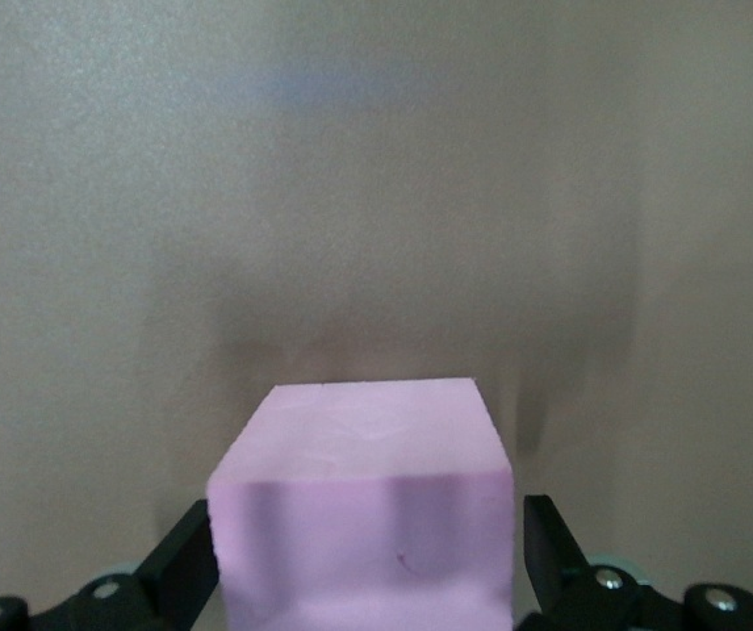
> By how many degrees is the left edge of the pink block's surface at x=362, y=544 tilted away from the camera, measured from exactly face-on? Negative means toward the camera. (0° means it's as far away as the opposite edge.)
2
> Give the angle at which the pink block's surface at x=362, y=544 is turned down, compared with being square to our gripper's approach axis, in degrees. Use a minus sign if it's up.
3
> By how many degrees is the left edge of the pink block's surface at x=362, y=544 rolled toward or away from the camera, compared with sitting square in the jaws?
Toward by 2°.
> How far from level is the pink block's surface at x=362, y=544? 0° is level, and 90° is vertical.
9°.
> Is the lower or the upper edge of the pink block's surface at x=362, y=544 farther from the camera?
Lower.
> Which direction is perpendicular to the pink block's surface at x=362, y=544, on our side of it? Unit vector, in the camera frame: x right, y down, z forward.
x=-0.02, y=0.16, z=-0.99
